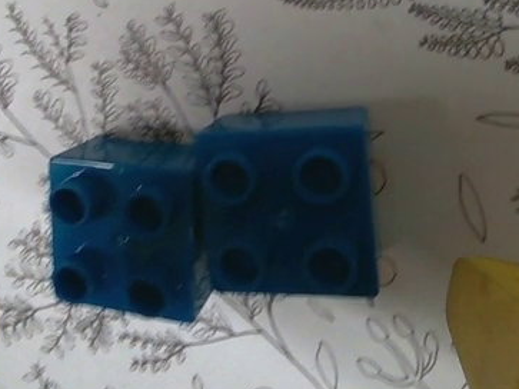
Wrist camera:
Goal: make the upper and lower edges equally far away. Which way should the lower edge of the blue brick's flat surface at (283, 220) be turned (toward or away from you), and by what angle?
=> Turn it toward me by 22 degrees.
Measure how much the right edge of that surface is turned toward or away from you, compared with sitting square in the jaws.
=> Toward me by 16 degrees.
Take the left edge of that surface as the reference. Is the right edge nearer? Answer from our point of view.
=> Yes.
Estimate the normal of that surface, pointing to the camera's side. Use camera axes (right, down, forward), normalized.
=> (-0.20, 0.32, -0.92)
